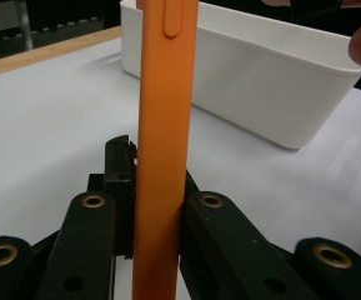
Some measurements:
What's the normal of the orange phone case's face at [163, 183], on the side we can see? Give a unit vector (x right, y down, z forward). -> [0.24, 0.20, -0.95]
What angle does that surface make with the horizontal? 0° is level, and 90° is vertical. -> 60°
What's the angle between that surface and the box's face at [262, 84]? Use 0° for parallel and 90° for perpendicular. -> 53°
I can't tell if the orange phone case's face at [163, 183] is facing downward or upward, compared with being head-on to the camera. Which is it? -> down
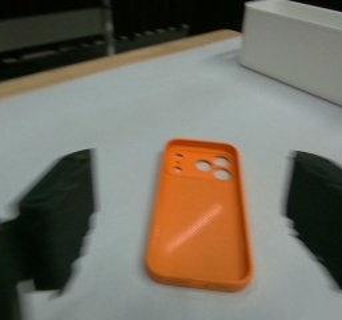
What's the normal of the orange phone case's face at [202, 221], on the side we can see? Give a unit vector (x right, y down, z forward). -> [0.06, -0.76, -0.65]
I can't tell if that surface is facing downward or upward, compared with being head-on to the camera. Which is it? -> up
